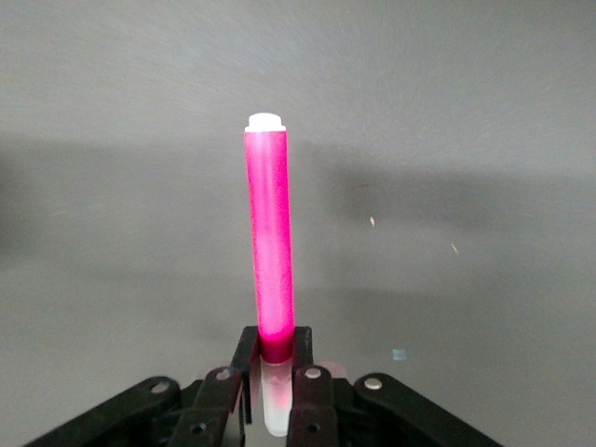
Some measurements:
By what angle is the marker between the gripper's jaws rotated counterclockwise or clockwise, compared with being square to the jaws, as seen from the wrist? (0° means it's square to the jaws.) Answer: 0 deg
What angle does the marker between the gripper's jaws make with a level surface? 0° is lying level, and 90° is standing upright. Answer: 1 deg
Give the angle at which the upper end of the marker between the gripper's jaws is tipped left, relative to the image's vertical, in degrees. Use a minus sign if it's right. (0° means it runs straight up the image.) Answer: 3
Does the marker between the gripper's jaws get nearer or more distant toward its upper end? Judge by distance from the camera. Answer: nearer
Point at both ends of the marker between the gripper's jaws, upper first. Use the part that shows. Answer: x=265, y=113 and x=279, y=435
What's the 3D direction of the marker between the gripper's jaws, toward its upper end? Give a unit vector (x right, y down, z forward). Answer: x=-0.02, y=-0.97, z=-0.24
